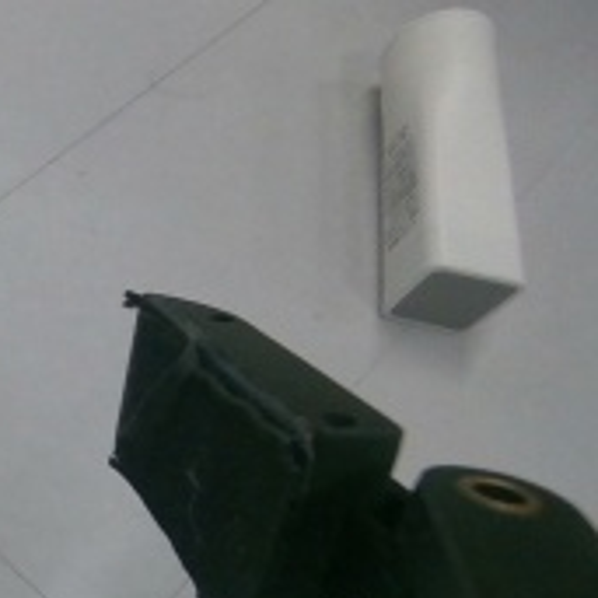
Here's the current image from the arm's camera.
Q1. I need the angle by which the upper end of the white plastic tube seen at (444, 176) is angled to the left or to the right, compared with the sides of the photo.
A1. left by 1°

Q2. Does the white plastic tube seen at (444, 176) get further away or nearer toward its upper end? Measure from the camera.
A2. further away

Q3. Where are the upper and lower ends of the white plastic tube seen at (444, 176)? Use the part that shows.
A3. (441, 11) and (447, 328)

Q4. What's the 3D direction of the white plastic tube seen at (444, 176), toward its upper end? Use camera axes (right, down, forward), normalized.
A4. x=0.02, y=-0.80, z=0.60

